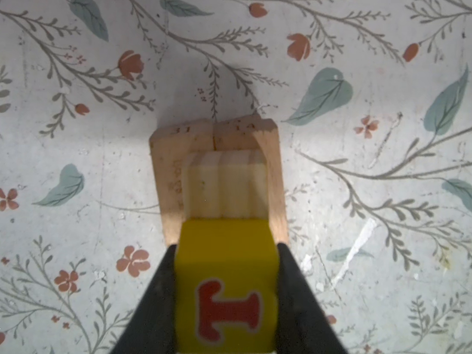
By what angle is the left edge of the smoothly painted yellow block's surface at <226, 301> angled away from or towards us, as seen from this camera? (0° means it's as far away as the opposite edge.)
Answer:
0°
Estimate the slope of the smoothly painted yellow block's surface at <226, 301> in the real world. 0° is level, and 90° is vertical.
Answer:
5°
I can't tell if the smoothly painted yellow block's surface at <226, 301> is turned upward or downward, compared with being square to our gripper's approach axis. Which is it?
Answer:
upward
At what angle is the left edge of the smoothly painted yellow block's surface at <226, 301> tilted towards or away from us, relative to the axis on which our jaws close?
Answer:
away from us by 1°
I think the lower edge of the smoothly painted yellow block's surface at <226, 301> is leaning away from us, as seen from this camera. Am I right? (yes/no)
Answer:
yes
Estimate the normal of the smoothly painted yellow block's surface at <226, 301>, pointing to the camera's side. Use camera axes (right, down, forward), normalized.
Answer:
x=0.03, y=0.32, z=-0.95
